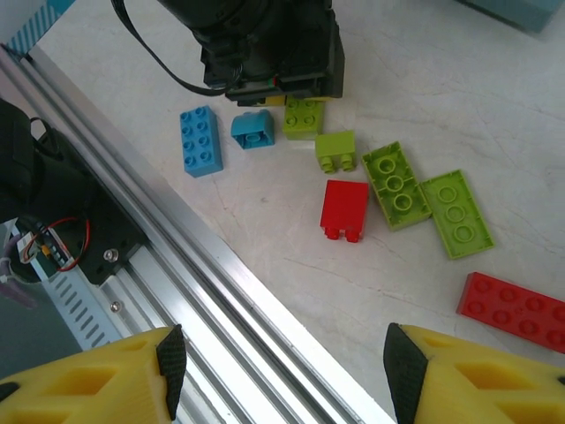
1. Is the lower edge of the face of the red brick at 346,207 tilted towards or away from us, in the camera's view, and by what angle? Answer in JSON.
{"direction": "towards", "degrees": 15}
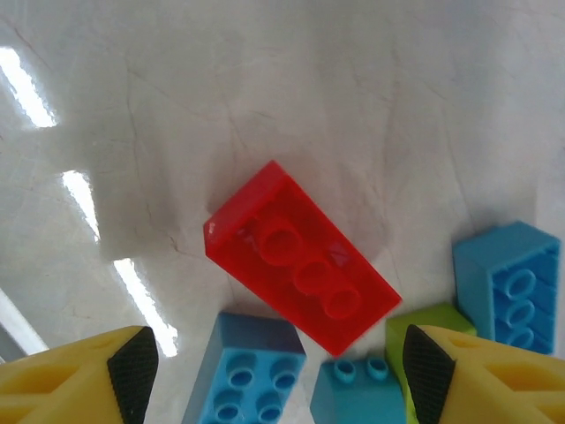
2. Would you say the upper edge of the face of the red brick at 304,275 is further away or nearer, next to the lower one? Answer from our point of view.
nearer
